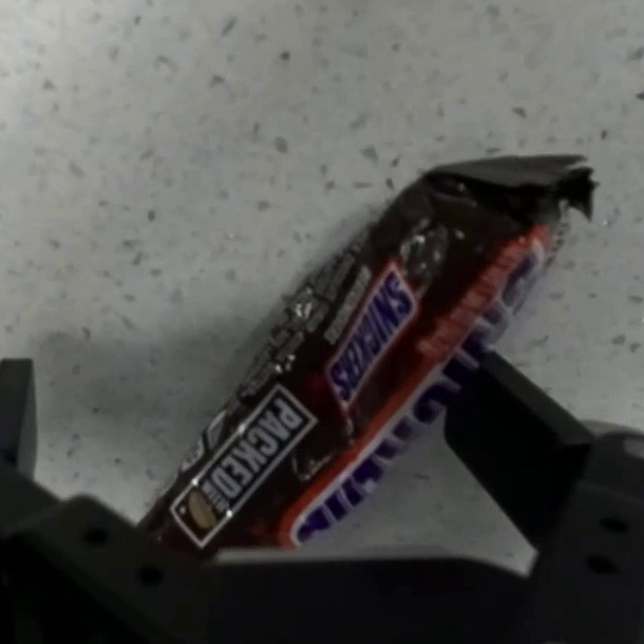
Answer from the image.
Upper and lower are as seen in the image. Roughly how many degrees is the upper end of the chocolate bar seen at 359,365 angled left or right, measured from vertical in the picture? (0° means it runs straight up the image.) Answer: 40 deg right
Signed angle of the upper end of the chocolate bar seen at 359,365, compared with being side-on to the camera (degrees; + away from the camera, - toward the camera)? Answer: -16
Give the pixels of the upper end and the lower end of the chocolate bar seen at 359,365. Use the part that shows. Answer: 548,137 and 189,571
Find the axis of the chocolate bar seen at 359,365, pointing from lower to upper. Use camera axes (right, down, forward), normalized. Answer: x=0.58, y=-0.78, z=-0.23
